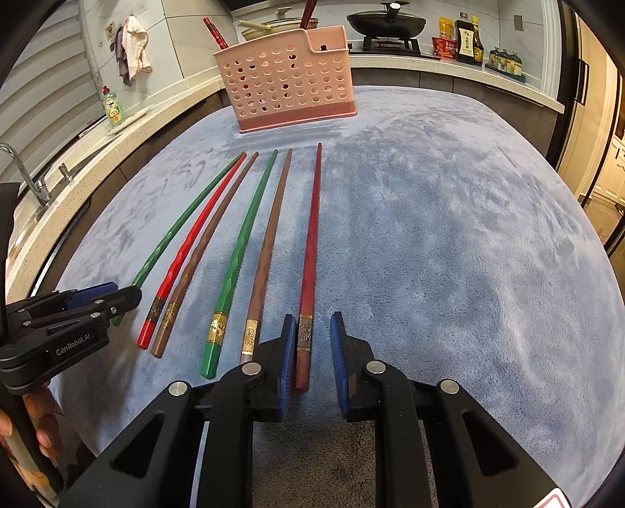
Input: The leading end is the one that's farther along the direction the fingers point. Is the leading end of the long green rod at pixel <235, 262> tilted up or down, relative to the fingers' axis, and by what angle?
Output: 38 deg up
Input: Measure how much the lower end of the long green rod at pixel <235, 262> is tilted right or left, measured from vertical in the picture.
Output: 17 deg left
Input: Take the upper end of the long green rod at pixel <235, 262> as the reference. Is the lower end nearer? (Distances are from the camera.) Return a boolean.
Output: true
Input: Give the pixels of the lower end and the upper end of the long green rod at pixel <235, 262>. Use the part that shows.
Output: <207, 378> and <276, 150>
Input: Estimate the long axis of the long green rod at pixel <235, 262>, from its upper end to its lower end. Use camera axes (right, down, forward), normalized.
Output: [-0.06, 0.77, -0.64]
